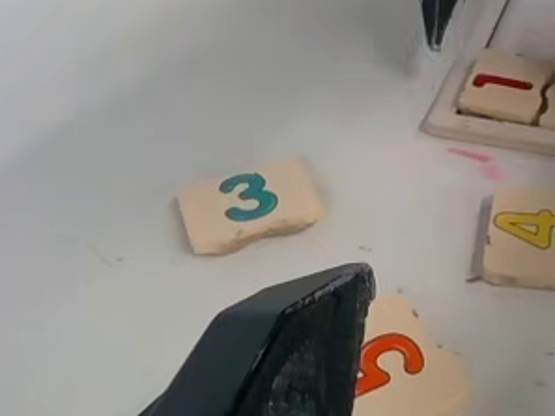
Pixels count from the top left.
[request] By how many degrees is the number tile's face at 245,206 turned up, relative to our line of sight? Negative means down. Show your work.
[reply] Normal (right, down, forward): [-0.16, -0.73, -0.67]
Result: 48
